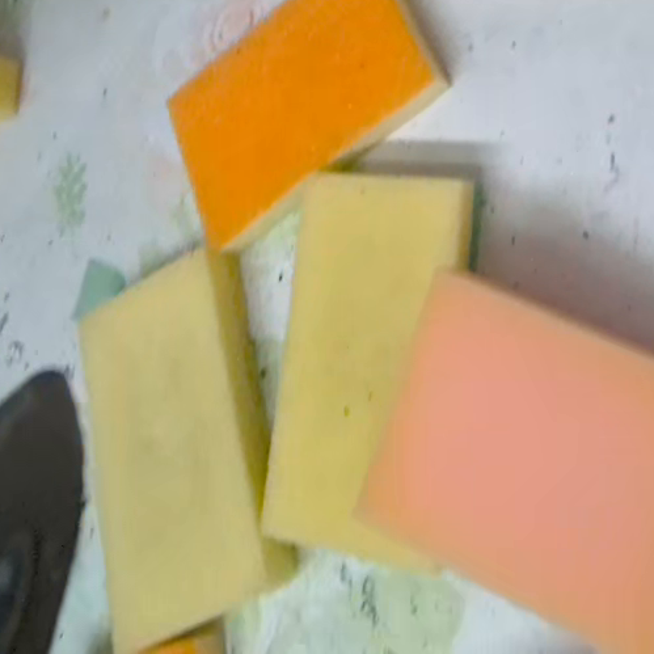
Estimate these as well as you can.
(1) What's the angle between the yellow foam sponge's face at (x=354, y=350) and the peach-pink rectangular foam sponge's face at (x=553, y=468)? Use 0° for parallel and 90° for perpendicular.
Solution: 13 degrees
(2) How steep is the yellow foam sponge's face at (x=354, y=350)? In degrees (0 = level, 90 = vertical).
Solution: 3 degrees
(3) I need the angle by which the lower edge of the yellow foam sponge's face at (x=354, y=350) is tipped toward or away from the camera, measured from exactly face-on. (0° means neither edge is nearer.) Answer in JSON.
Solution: {"direction": "away", "degrees": 5}
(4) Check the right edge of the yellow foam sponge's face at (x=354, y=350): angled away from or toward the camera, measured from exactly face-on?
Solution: Toward
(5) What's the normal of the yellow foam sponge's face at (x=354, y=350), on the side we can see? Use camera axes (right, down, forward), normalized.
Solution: x=-0.57, y=0.05, z=-0.82
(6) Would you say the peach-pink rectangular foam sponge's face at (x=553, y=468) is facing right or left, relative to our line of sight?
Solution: Left
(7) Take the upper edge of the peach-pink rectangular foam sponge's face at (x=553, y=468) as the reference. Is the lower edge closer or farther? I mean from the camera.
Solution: Farther
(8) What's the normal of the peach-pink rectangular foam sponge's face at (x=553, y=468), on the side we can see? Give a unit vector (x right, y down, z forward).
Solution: x=-0.38, y=0.07, z=-0.92
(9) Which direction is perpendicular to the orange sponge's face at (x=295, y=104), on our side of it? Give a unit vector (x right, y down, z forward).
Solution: x=-0.56, y=0.04, z=-0.83
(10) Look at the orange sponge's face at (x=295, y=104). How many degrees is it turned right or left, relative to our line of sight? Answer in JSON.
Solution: {"direction": "left", "degrees": 37}
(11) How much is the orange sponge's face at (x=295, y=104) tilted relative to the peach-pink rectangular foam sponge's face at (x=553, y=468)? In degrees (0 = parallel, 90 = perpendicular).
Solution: 12 degrees
